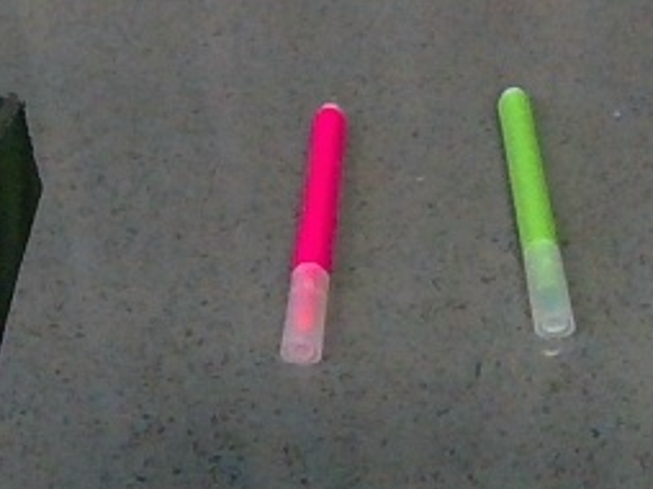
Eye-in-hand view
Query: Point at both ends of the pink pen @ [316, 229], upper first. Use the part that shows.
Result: [332, 104] and [299, 364]
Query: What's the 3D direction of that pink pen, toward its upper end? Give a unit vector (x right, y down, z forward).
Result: [0.09, -0.76, 0.65]
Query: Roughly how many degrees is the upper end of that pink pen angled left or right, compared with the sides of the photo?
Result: 7° right.
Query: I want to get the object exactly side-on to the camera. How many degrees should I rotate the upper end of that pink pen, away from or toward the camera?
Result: Turn it 42° toward the camera.
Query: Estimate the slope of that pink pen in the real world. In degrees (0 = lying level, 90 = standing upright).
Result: 3°.
